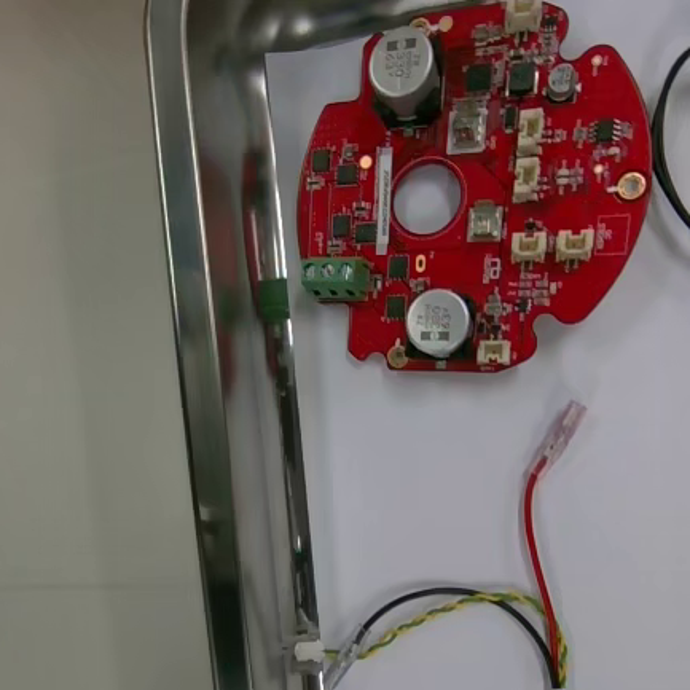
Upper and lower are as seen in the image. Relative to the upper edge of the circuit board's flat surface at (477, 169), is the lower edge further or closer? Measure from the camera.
Closer.

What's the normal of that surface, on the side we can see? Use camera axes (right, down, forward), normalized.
(-0.27, -0.10, -0.96)

